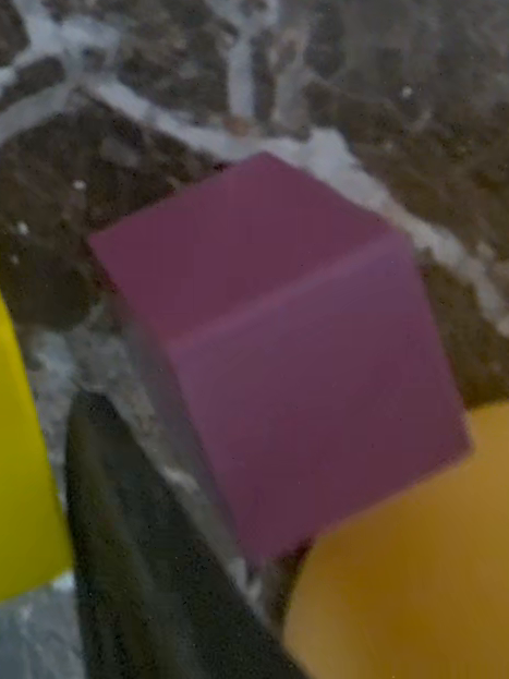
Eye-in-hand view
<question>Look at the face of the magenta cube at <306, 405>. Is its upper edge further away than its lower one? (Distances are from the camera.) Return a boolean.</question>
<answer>false</answer>
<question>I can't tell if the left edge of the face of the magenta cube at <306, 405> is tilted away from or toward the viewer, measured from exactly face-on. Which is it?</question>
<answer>toward the viewer</answer>
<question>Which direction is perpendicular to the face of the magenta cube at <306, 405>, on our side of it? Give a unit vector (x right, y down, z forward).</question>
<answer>[0.45, 0.44, -0.78]</answer>
